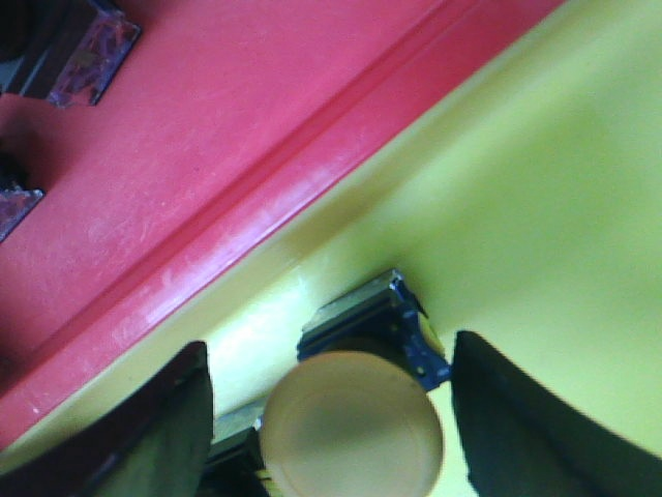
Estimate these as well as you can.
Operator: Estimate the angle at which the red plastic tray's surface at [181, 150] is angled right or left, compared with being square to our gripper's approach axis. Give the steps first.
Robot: Normal (right, down, forward): x=-0.17, y=0.18, z=-0.97
Fingers: x=-0.01, y=-0.37, z=0.93
Result: left by 10 degrees
